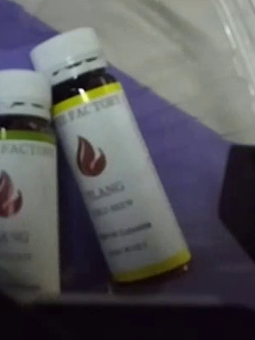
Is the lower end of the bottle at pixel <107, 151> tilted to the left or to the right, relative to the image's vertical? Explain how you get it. Ends: lower <152, 279>; upper <65, 32>
Result: right
